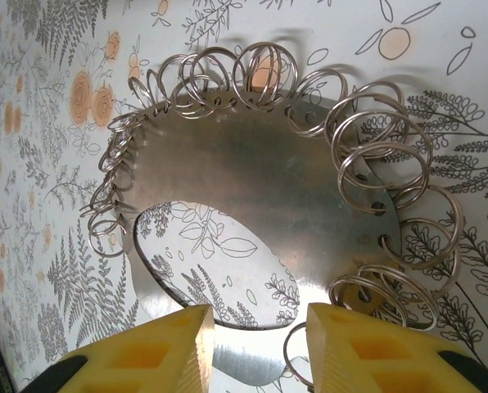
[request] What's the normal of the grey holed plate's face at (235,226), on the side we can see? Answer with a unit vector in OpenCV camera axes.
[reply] (-0.68, 0.02, -0.73)
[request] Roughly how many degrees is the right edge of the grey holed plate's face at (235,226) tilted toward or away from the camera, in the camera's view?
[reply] Toward by 45 deg
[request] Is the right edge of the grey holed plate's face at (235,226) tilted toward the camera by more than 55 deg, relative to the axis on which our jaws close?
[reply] Nope
